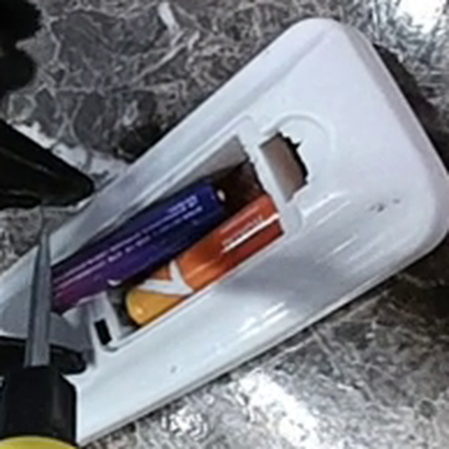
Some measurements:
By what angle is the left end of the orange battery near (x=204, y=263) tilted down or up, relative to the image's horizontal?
34° down
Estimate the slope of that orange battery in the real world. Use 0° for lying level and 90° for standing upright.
3°
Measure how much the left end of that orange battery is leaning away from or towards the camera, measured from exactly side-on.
34° away
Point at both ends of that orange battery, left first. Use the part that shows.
(x=127, y=314) and (x=279, y=211)
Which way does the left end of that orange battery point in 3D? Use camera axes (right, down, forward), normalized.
x=-0.71, y=0.50, z=0.50
